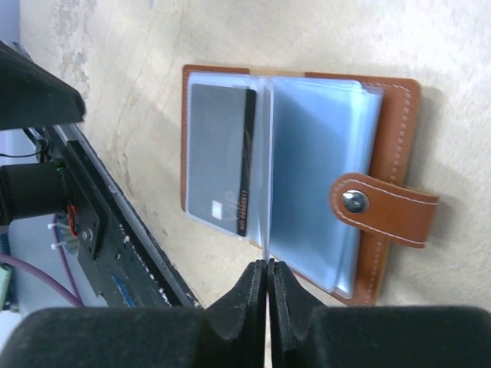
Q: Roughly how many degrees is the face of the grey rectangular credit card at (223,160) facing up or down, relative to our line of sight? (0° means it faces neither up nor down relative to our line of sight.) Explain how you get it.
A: Normal (right, down, forward): x=-0.72, y=0.13, z=-0.69
Result: Down by 7 deg
